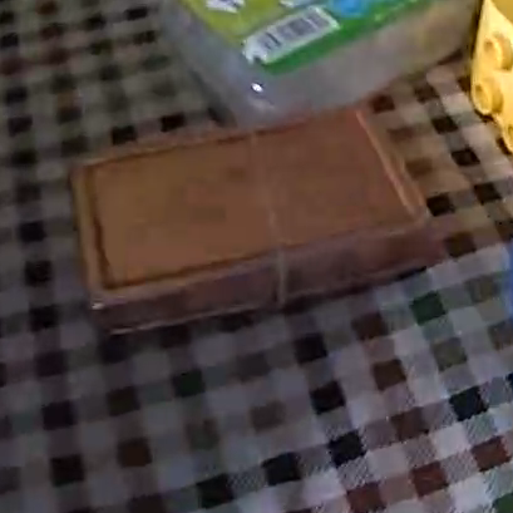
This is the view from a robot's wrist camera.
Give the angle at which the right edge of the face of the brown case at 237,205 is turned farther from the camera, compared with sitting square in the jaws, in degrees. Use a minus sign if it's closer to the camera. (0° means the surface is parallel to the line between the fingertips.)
-5
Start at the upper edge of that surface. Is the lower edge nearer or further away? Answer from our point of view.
Nearer.
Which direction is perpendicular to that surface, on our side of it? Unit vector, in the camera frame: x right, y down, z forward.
[-0.05, -0.53, -0.84]
